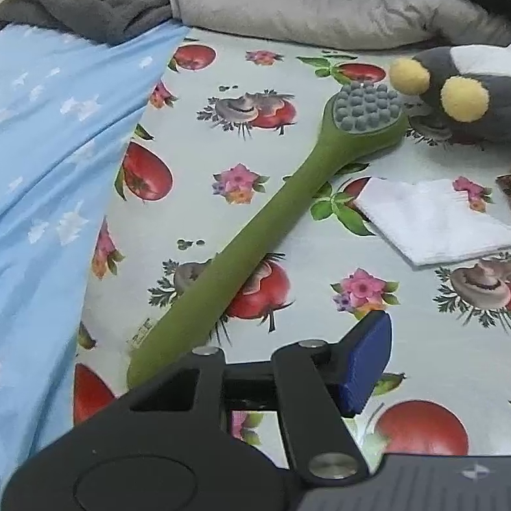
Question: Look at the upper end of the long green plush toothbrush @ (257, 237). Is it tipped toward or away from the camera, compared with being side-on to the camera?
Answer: Away from the camera

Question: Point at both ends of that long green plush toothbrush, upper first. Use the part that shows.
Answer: (393, 89) and (138, 394)

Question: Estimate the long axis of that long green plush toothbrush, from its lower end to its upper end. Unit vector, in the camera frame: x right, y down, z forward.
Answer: x=0.55, y=-0.65, z=0.52

